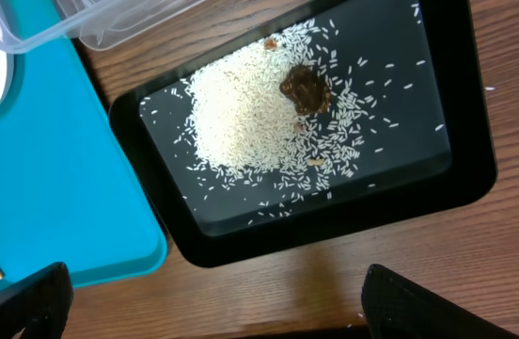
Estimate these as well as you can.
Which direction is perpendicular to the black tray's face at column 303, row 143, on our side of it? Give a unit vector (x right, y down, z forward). [-0.04, 0.40, -0.91]
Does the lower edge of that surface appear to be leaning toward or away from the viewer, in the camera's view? Away
